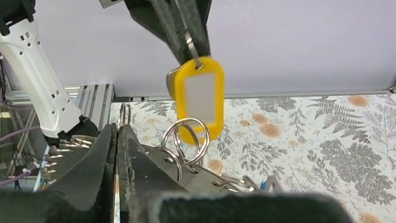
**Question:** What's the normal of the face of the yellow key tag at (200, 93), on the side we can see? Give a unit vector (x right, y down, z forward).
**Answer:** x=0.29, y=0.46, z=-0.84

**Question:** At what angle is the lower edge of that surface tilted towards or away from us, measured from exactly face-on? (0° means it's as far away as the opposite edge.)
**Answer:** Away from us by 26°.

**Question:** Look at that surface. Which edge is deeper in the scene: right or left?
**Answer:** The right edge.

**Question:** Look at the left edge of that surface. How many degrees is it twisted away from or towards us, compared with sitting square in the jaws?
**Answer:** Towards us by 6°.

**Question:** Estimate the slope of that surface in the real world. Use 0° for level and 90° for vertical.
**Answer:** 77°.

